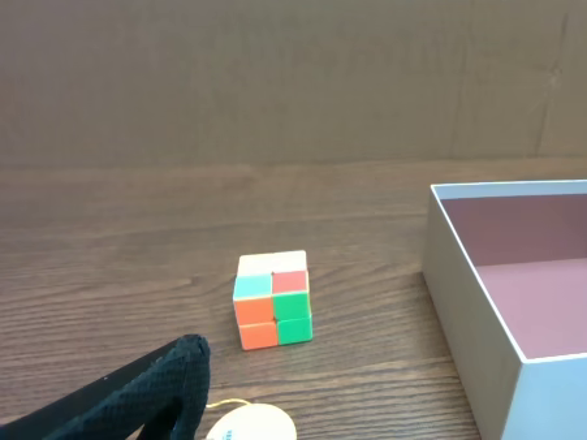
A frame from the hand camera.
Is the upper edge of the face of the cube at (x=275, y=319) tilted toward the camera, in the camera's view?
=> Yes
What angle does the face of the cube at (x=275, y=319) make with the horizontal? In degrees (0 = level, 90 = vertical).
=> 87 deg
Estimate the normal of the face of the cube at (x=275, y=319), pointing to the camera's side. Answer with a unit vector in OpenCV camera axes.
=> x=0.01, y=0.56, z=-0.83
